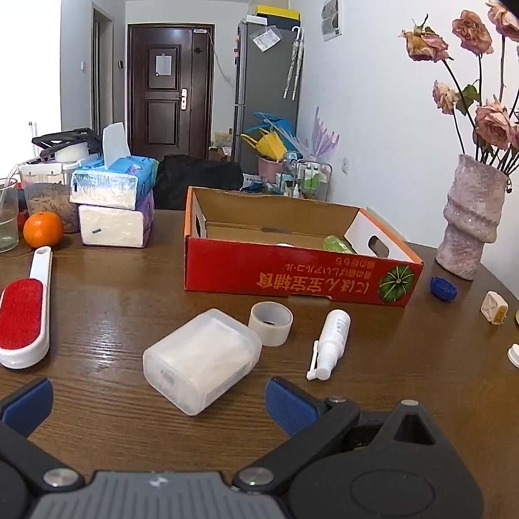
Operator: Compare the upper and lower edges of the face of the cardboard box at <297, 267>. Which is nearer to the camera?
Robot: upper
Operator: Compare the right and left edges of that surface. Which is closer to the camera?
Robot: left
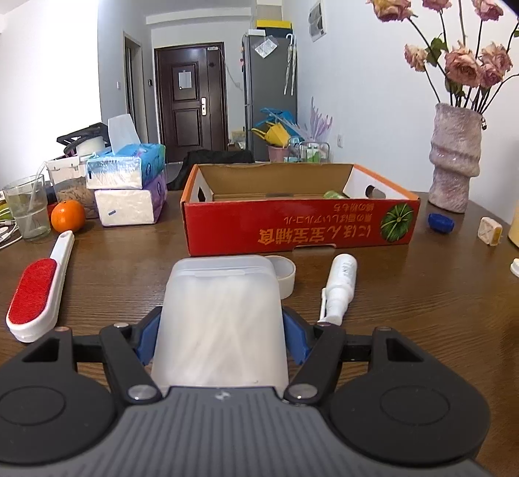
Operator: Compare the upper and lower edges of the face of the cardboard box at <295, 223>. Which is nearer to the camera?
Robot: upper
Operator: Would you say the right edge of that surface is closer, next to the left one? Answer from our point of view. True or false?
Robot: false
